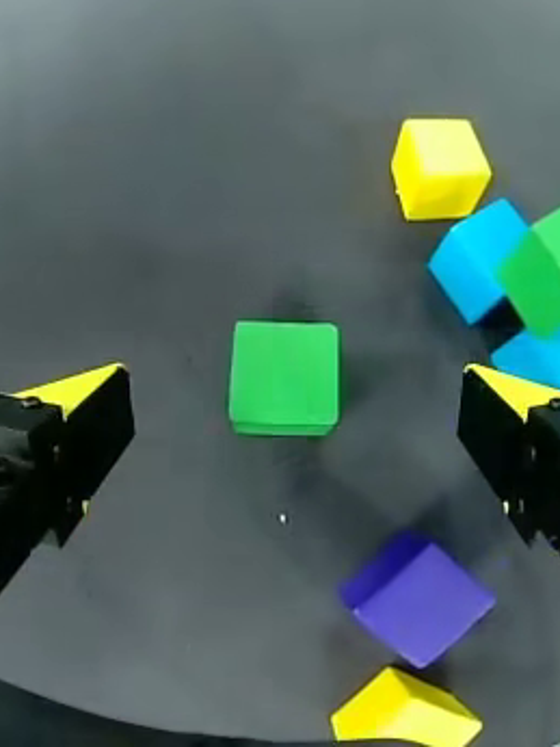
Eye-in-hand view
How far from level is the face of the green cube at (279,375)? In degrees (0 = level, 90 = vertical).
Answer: 1 degree.
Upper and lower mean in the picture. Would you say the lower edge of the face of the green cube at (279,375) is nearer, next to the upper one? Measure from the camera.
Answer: Yes.
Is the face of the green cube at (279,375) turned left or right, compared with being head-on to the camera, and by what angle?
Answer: 0 degrees.
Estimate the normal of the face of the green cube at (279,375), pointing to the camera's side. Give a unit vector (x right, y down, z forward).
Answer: (0.00, -0.24, -0.97)
